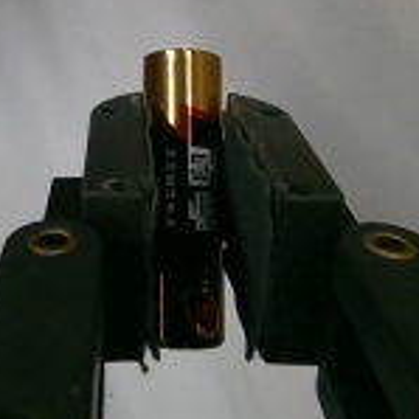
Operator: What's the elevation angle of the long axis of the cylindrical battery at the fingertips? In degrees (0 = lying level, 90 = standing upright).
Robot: 10°.
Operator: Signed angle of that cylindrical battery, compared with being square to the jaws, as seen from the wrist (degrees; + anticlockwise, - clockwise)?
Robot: 0
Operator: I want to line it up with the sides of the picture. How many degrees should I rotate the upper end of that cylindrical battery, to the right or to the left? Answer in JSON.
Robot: {"turn": "right", "degrees": 2}
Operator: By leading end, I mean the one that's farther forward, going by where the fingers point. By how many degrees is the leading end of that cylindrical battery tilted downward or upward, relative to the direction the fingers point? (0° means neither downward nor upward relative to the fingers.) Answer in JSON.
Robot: {"direction": "up", "degrees": 54}
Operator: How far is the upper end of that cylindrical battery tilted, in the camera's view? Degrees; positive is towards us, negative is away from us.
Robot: -10
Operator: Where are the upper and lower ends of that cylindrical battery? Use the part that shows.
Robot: [183, 48] and [191, 347]
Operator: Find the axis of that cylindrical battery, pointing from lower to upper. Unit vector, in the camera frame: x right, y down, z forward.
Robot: [-0.03, -0.99, 0.13]
